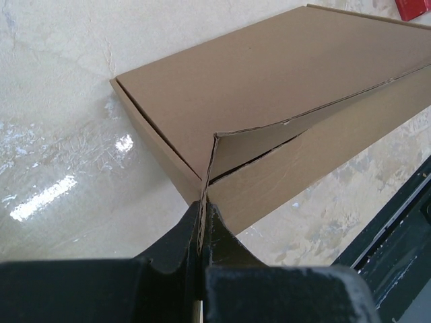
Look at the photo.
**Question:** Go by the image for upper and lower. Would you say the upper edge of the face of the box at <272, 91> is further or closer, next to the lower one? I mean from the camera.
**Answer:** Further.

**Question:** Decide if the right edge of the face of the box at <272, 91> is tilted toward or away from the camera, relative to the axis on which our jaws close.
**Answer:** Toward.

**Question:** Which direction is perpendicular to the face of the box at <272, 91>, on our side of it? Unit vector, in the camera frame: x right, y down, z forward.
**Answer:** x=-0.17, y=-0.74, z=-0.65

